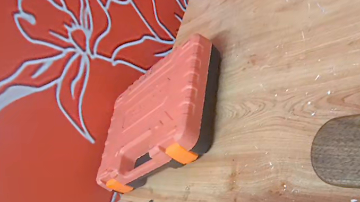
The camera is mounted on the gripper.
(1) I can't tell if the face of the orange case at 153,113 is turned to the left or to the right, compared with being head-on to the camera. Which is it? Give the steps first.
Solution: Normal (right, down, forward): x=-0.78, y=-0.46, z=-0.42
Result: Left.
